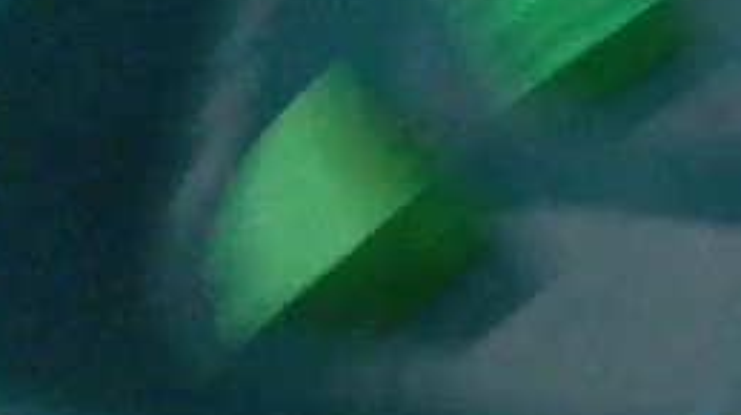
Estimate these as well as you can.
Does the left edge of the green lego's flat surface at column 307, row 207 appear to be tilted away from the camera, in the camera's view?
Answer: Yes
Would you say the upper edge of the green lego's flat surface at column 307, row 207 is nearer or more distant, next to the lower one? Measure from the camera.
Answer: More distant
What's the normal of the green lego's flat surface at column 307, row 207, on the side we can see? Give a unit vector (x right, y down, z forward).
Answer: (-0.52, -0.25, -0.82)
